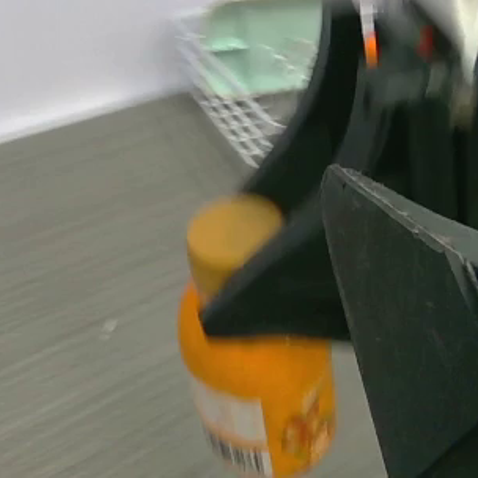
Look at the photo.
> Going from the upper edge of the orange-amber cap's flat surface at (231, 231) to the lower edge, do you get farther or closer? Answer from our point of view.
Closer
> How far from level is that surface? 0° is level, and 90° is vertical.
9 degrees
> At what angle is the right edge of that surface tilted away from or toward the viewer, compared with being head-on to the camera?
Toward by 6 degrees
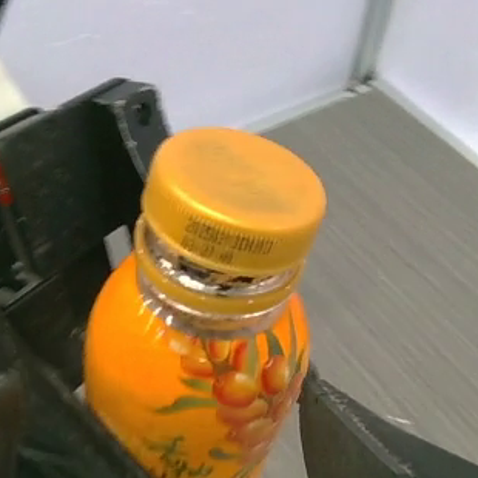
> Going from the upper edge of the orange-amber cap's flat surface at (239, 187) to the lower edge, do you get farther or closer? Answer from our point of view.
Closer
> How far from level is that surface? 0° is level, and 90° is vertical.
15 degrees
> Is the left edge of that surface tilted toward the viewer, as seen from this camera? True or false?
True
